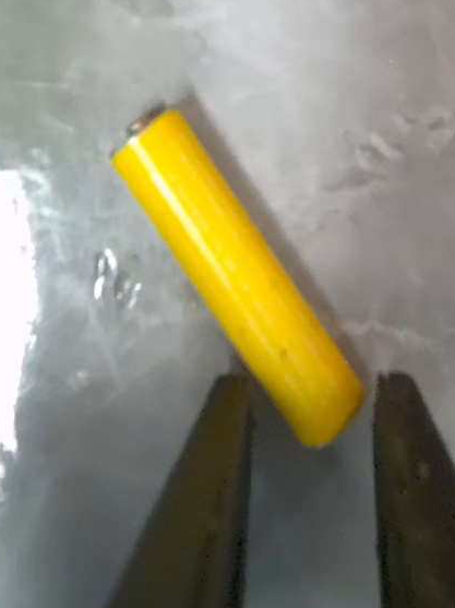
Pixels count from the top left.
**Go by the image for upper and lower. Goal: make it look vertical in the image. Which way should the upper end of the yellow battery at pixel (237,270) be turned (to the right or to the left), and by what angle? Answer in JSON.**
{"turn": "right", "degrees": 33}

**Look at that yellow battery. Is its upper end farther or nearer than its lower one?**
nearer

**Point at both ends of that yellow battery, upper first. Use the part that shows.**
(141,124) and (343,431)

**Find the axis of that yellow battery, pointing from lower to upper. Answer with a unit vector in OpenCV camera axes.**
[-0.59, -0.78, -0.21]

